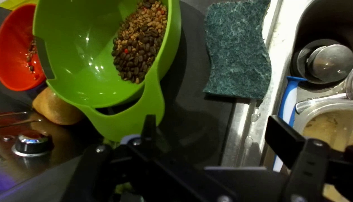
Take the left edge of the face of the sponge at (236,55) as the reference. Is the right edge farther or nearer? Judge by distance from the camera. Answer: nearer
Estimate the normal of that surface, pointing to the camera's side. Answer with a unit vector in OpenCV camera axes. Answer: x=-0.44, y=-0.01, z=-0.90
